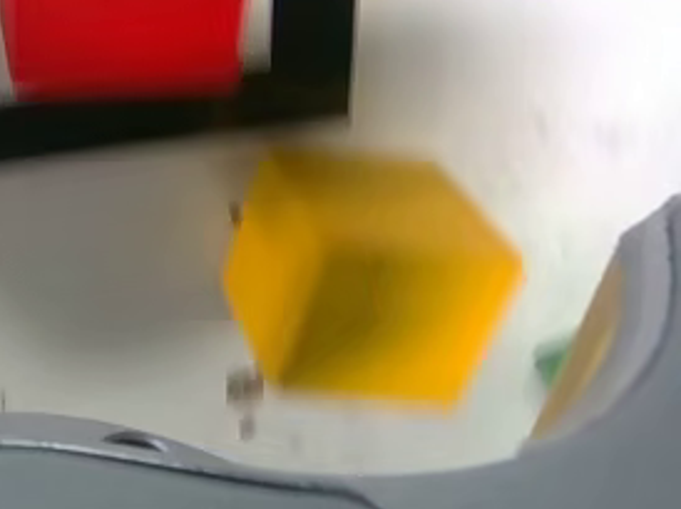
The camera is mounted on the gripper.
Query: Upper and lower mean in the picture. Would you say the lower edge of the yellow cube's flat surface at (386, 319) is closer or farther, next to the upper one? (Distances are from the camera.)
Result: Farther
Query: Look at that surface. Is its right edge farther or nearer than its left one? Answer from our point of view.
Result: Farther
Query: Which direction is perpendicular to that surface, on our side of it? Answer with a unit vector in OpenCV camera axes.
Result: x=0.31, y=0.55, z=-0.78
